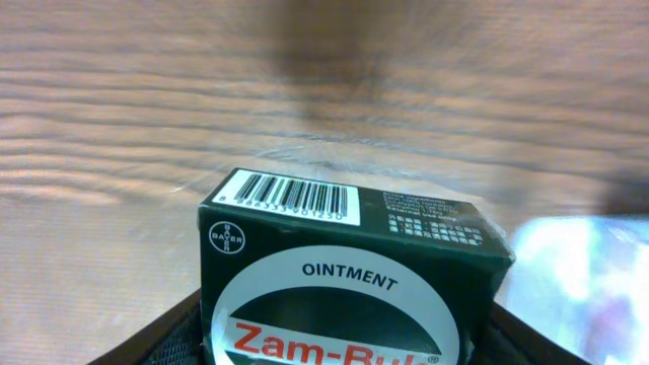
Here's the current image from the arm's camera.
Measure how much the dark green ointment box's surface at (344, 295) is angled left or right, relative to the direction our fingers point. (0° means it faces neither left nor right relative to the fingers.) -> left by 4°
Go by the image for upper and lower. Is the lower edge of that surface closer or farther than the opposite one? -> farther
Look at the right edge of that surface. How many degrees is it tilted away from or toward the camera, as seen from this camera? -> toward by 1°
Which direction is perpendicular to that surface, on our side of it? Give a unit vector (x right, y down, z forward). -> [-0.07, 0.31, -0.95]
